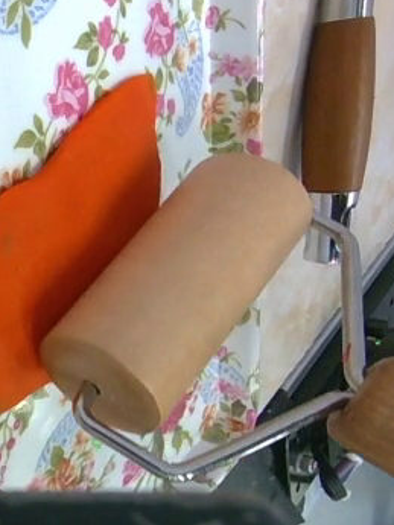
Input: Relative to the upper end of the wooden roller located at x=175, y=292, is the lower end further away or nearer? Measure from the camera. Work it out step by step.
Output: Ends: lower x=83, y=407; upper x=277, y=164
Axis, upper to lower (right, down, forward): x=-0.49, y=0.70, z=-0.51
Result: Nearer.
